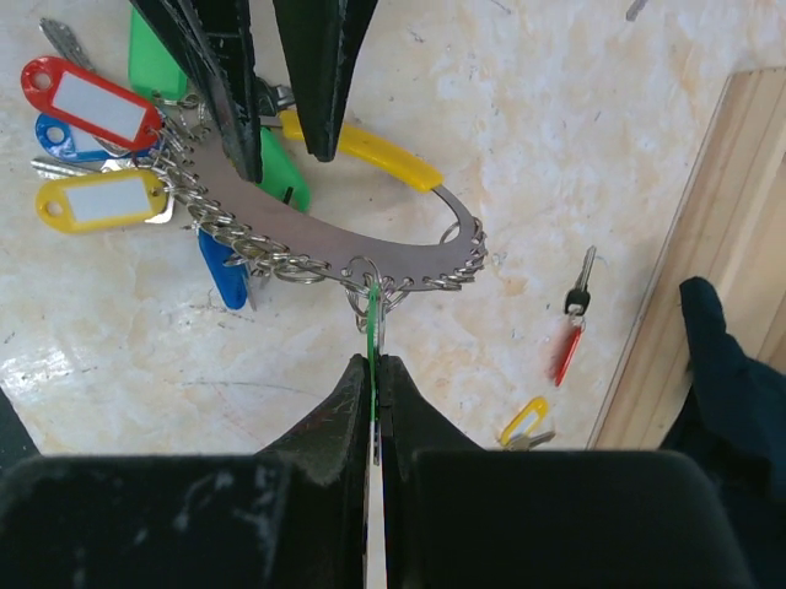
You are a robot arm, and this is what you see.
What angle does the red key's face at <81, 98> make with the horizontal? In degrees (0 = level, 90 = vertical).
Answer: 3°.
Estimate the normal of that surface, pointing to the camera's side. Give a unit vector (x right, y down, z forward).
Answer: x=0.42, y=0.25, z=-0.87
